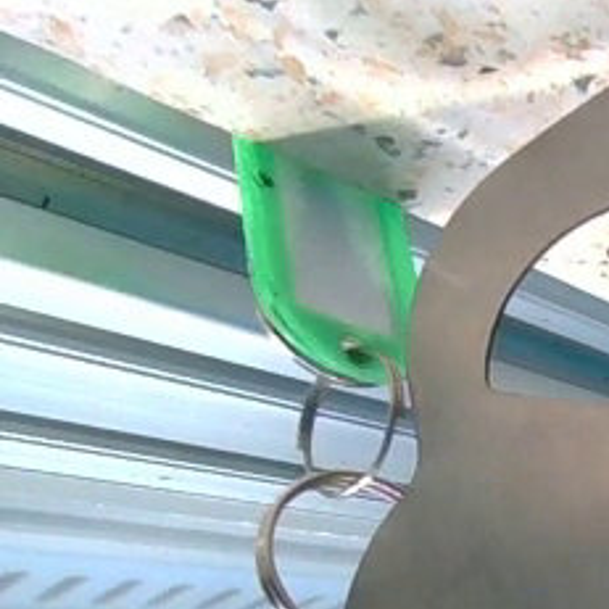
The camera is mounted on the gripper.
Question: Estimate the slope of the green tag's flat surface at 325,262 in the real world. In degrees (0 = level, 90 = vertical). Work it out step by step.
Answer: Normal (right, down, forward): [0.59, -0.17, -0.79]
Up: [0.03, 0.85, -0.53]
Result: 73°

